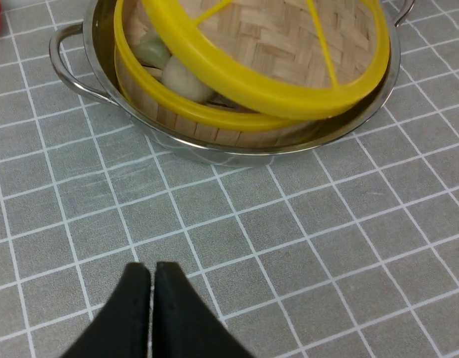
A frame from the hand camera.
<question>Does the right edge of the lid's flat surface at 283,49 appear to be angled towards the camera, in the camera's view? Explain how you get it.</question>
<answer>Normal (right, down, forward): (0.44, -0.28, -0.85)
Result: No.</answer>
